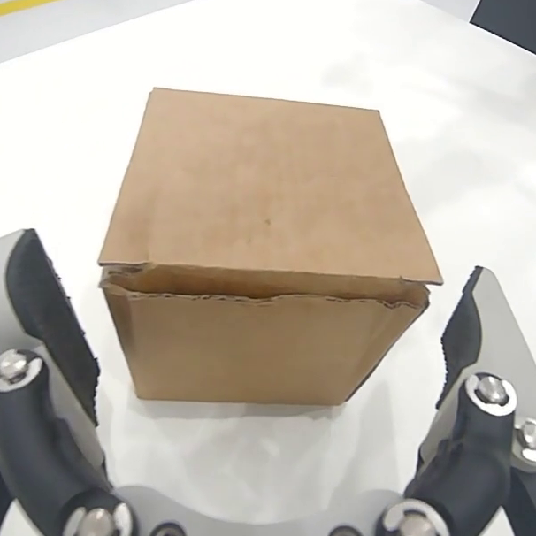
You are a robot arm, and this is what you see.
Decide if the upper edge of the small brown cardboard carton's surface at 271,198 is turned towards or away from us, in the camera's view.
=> Away.
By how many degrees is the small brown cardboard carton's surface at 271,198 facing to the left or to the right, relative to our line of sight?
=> 11° right.
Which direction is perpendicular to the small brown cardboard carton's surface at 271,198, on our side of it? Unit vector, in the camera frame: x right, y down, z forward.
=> x=0.12, y=-0.61, z=-0.78
